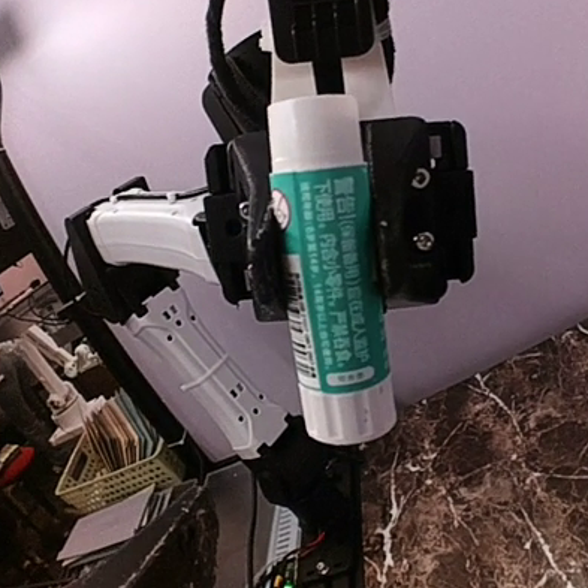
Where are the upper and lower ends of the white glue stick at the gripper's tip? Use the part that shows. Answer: (x=307, y=96) and (x=355, y=444)
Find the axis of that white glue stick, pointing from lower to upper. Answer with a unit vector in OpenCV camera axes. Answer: x=-0.15, y=-0.97, z=-0.18
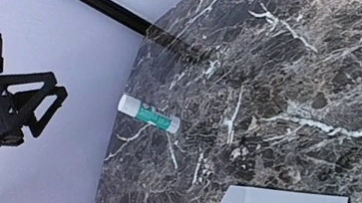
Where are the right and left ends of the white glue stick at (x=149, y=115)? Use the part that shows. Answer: (x=178, y=128) and (x=119, y=101)
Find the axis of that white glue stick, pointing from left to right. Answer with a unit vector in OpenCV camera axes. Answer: x=0.82, y=0.41, z=0.40
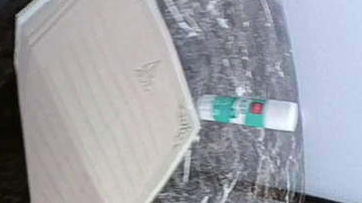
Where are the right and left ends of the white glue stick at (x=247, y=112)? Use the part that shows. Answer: (x=297, y=117) and (x=197, y=107)
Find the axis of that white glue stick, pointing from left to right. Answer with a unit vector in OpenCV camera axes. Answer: x=0.84, y=0.07, z=-0.54
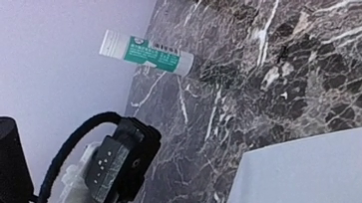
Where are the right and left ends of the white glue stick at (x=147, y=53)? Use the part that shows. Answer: (x=192, y=66) and (x=102, y=42)
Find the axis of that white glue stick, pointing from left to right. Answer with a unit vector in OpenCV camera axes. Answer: x=0.92, y=0.26, z=0.28
